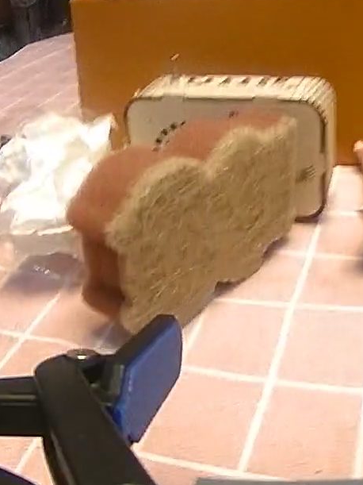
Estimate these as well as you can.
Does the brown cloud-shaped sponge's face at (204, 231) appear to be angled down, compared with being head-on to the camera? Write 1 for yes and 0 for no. 1
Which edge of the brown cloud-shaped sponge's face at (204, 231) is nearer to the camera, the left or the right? Left.
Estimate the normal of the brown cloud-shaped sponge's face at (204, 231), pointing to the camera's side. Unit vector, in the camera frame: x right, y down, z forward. [0.70, 0.33, -0.64]
